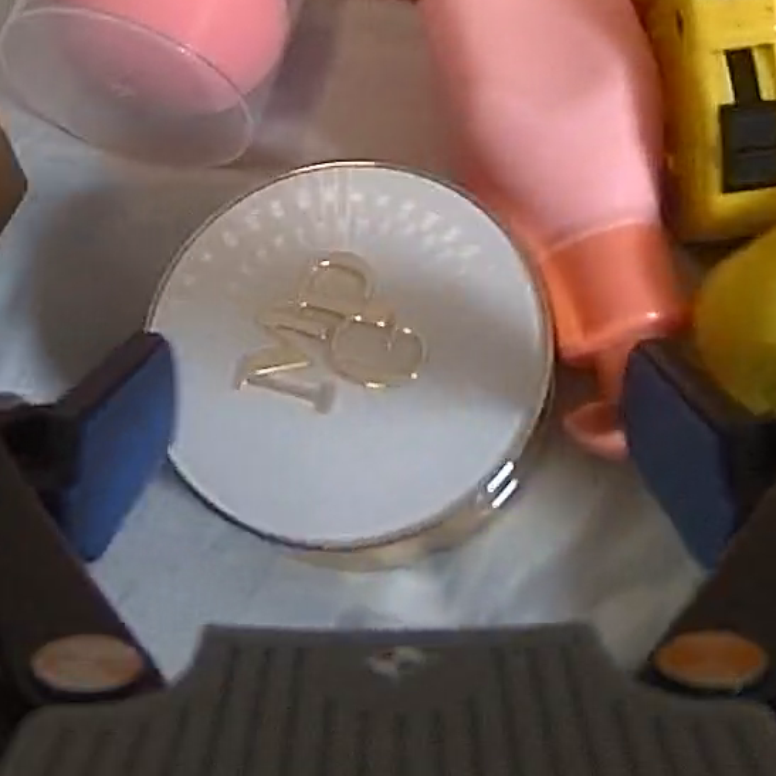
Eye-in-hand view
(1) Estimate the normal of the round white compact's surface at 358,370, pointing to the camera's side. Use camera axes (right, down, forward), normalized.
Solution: (-0.09, -0.34, -0.94)
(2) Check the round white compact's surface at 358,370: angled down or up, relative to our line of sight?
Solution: up
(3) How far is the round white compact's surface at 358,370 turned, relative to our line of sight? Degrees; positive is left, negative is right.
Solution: 7
